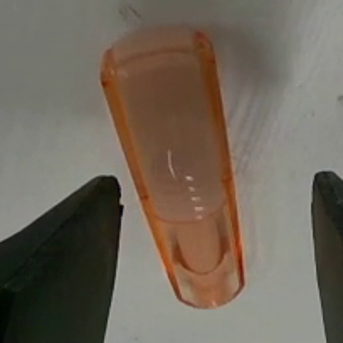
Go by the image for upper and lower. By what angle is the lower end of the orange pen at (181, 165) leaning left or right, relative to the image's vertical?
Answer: 12 deg right.
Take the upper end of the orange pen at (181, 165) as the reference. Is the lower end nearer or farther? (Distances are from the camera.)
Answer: Farther.
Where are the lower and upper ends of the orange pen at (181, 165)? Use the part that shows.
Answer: (212, 308) and (151, 27)
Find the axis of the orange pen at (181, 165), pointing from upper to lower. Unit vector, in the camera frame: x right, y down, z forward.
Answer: x=0.19, y=0.80, z=0.57
